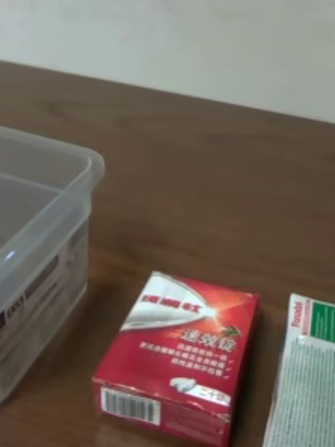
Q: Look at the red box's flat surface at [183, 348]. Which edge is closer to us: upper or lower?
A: the lower edge
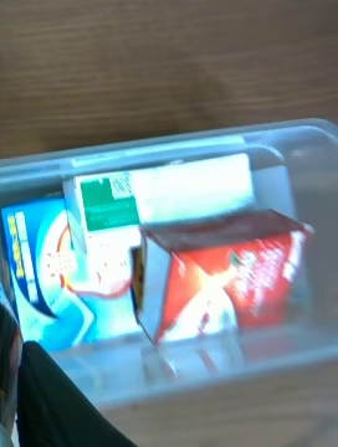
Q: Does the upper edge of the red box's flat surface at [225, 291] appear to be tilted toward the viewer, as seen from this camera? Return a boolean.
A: true
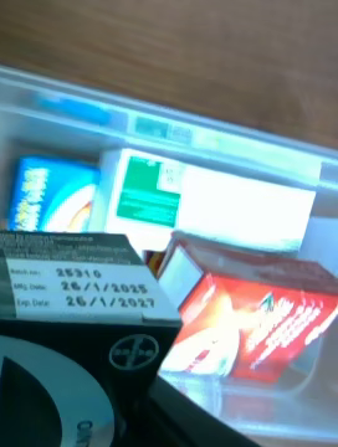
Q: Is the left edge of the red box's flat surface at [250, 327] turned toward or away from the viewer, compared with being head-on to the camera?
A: toward the viewer
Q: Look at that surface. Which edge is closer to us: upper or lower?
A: the upper edge
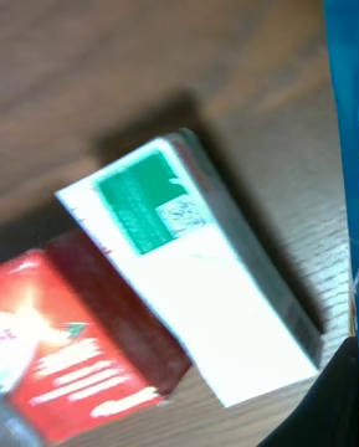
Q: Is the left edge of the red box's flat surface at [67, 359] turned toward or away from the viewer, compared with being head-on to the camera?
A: away from the viewer
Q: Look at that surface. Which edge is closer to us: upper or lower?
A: the upper edge
